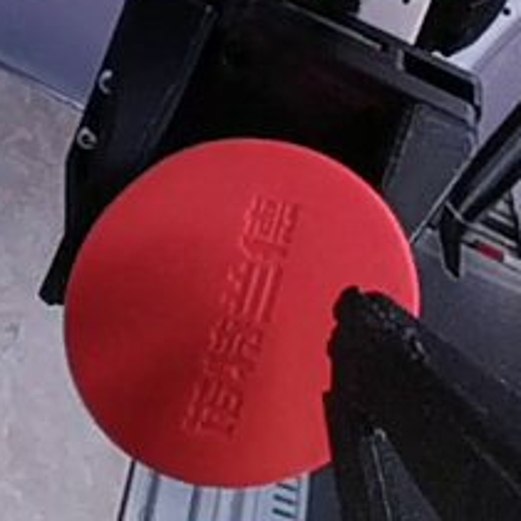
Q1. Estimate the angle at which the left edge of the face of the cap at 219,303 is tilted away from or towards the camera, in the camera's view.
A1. 4° towards the camera

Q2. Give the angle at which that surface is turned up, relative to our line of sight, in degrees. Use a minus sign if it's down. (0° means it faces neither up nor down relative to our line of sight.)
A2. -3

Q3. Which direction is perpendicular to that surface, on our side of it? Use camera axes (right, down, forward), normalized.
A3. (0.11, 0.00, -0.99)

